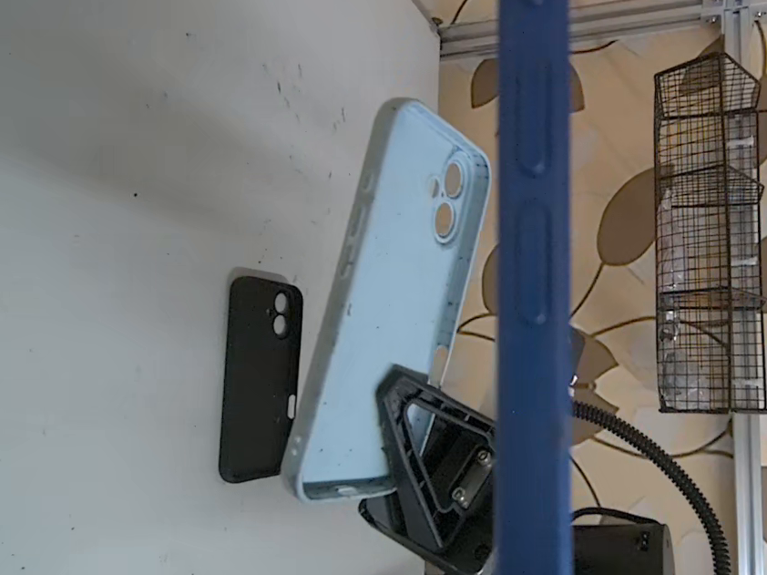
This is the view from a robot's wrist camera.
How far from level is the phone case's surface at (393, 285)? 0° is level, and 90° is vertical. 21°
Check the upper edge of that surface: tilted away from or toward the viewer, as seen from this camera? Toward
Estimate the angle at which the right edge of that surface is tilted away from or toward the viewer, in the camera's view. Away by 45°
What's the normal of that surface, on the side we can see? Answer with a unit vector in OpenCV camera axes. [0.68, 0.20, -0.71]
